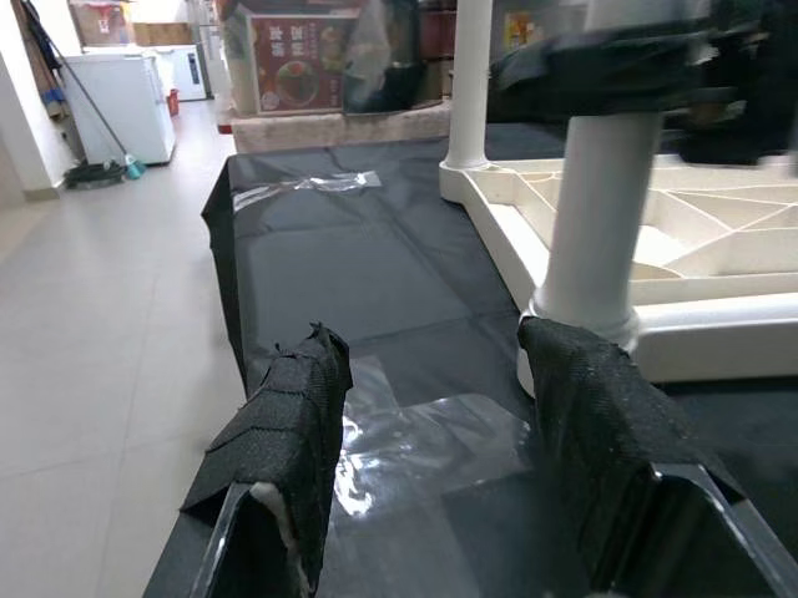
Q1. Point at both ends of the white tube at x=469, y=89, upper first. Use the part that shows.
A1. x=473, y=0 and x=465, y=169

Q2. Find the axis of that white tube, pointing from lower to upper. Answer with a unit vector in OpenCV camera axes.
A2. [-0.02, -0.85, -0.52]

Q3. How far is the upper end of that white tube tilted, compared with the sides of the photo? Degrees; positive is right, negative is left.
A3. 3

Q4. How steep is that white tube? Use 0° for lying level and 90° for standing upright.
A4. 87°.

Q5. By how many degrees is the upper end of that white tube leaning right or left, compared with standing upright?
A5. Right by 1°.

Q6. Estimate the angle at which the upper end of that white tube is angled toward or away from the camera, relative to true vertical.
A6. Toward the camera by 3°.

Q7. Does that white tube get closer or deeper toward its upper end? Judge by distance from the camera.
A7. Closer.

